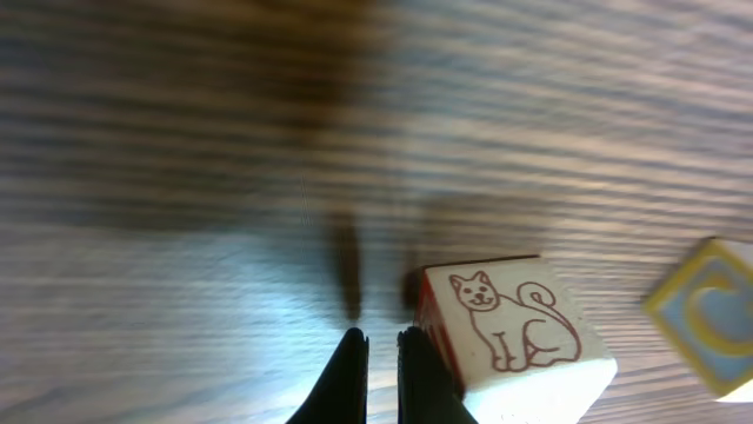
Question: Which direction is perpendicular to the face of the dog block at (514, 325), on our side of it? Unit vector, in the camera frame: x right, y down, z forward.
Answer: x=0.03, y=-0.81, z=-0.58

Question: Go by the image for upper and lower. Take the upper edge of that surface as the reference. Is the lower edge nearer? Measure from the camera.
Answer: yes

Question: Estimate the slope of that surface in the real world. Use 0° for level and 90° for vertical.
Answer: 87 degrees

